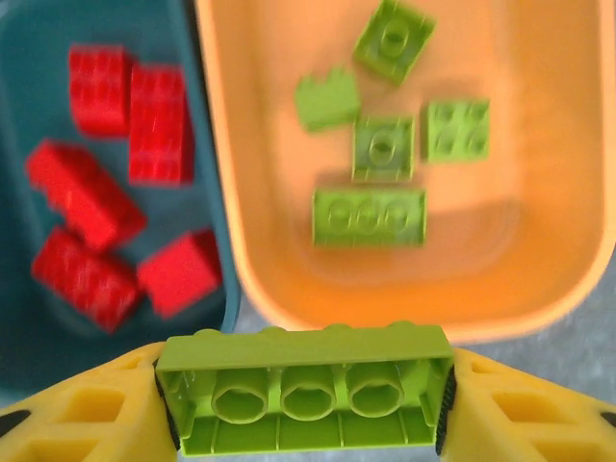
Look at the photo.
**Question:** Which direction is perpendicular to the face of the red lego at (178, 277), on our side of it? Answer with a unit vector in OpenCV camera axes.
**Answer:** x=-0.12, y=0.12, z=-0.99

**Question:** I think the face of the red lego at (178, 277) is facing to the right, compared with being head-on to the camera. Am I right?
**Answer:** Nope.

